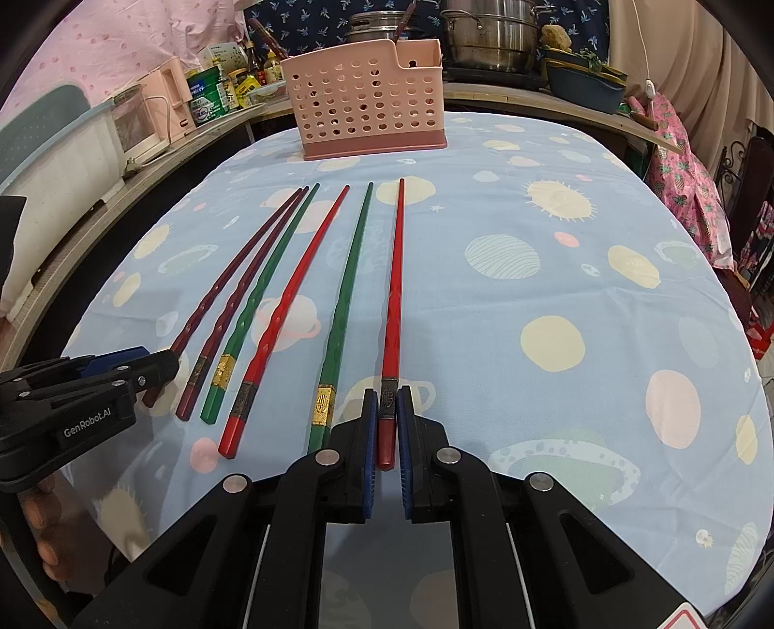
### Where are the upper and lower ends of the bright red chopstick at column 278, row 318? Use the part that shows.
column 348, row 185 and column 225, row 457

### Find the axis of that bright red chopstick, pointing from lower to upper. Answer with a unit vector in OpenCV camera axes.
(0.16, -0.77, 0.61)

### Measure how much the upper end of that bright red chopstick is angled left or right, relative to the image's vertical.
24° right.

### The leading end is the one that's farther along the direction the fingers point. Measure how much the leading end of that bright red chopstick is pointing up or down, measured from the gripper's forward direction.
39° up.

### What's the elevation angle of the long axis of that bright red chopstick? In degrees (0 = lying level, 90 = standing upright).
0°.

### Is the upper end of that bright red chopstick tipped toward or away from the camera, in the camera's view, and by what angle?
40° away.

